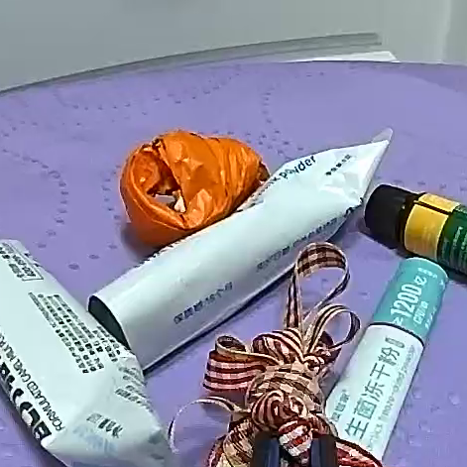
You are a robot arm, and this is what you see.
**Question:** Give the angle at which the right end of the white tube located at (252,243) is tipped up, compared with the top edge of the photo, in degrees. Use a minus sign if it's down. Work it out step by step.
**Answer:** Ends: right (390,141); left (116,348)
Result: 37

